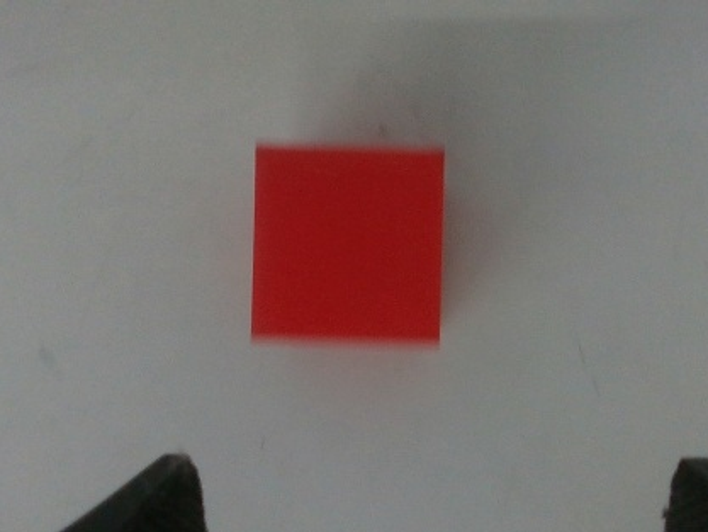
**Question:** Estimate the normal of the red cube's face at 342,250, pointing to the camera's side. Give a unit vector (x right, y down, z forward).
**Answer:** (-0.04, -0.08, -1.00)

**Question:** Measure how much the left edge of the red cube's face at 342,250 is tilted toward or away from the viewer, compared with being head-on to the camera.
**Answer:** 3° away.

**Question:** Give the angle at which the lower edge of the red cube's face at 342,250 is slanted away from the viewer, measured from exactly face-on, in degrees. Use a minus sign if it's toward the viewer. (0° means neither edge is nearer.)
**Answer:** -6

